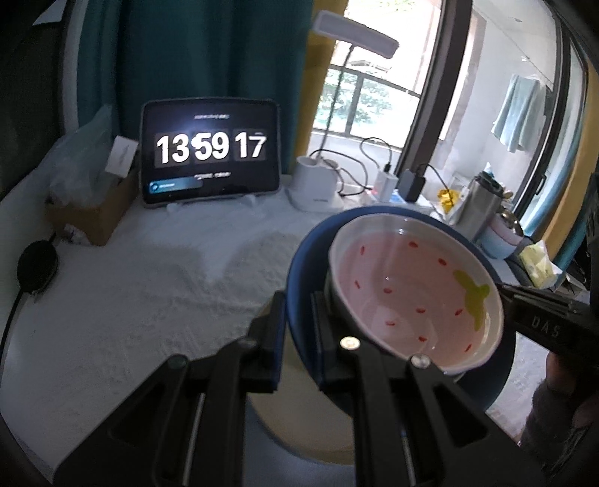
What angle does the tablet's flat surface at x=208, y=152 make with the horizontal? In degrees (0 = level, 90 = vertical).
60°
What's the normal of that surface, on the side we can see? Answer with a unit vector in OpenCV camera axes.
x=0.48, y=0.21, z=-0.85
